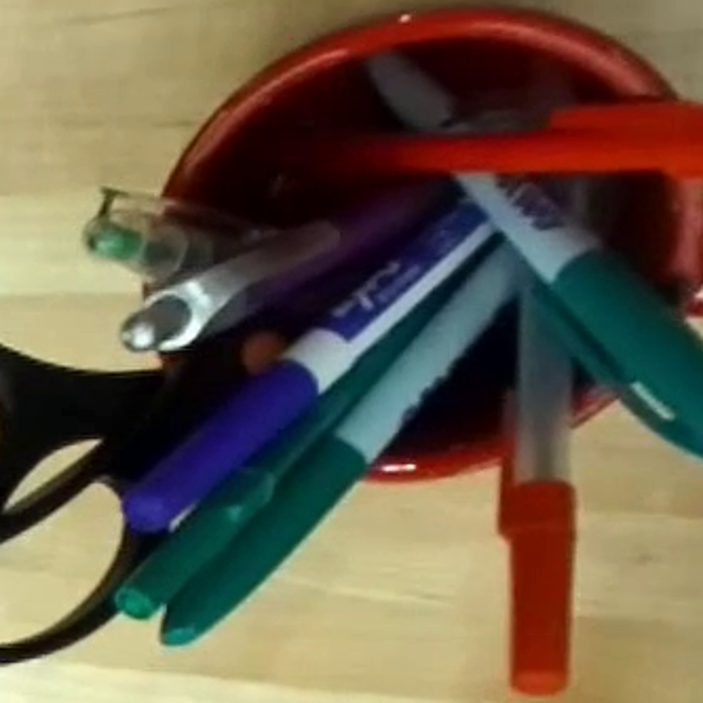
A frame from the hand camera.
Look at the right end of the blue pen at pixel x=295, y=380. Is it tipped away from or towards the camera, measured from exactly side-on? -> away
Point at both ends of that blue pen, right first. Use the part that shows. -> x=481, y=211 and x=131, y=528
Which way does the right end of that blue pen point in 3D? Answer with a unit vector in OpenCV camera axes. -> (0.51, -0.53, 0.68)
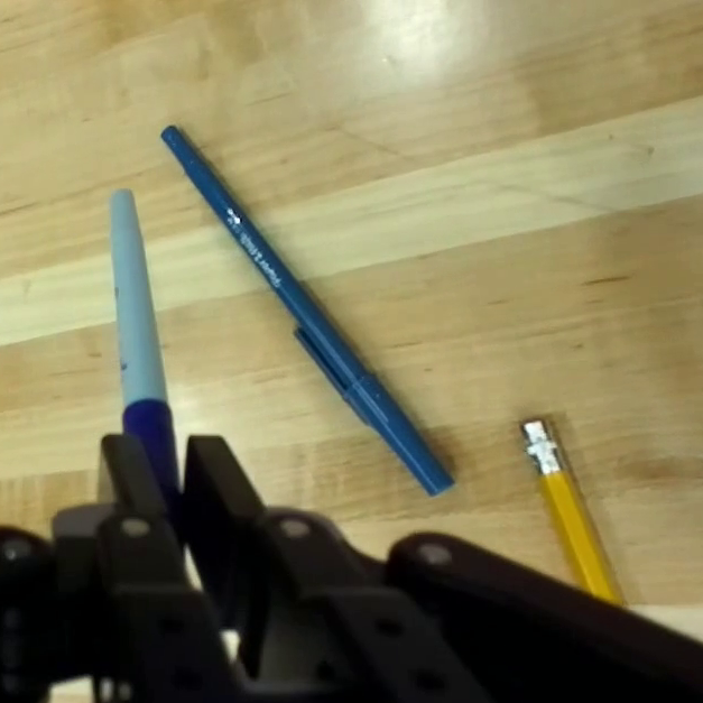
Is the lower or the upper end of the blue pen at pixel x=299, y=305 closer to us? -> lower
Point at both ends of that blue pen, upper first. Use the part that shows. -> x=166, y=128 and x=439, y=492
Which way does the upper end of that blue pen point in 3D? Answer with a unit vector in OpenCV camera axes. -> (-0.57, -0.80, 0.21)
